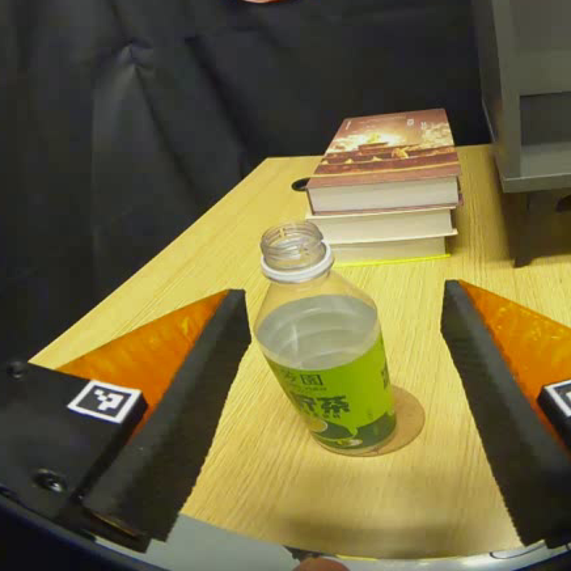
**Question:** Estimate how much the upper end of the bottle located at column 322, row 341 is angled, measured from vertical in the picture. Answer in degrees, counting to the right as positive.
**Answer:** -21

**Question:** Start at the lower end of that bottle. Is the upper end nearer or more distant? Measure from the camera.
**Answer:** Nearer.

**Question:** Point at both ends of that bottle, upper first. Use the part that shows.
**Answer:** column 281, row 225 and column 369, row 450

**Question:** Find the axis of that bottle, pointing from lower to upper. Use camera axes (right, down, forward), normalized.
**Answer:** x=-0.25, y=-0.84, z=-0.47

